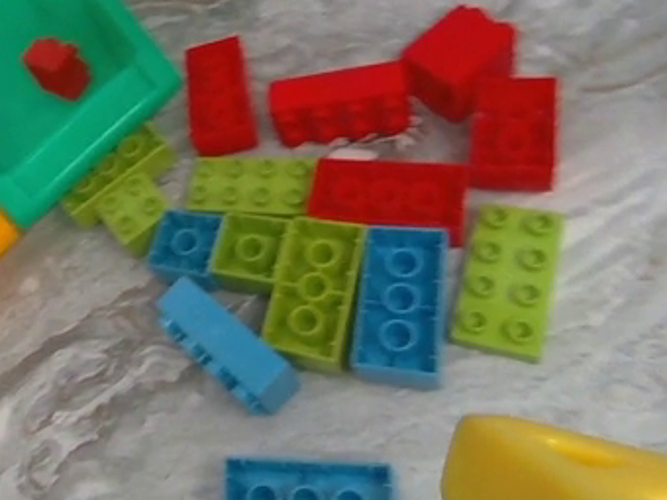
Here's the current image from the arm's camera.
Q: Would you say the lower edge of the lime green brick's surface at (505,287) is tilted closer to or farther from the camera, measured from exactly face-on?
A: Closer.
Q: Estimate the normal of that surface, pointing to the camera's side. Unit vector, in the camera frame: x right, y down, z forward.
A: (-0.11, -0.42, -0.90)
